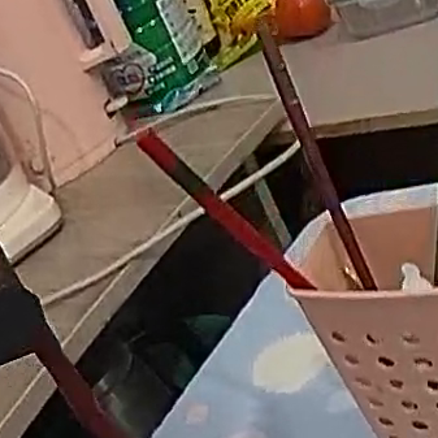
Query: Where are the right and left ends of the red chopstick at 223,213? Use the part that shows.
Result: 310,292 and 138,132
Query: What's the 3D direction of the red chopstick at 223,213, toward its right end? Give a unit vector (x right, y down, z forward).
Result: (0.65, 0.58, 0.49)
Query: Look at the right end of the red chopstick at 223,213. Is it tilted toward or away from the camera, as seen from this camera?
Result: Away from the camera
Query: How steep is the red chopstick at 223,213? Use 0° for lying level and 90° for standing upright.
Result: 71°
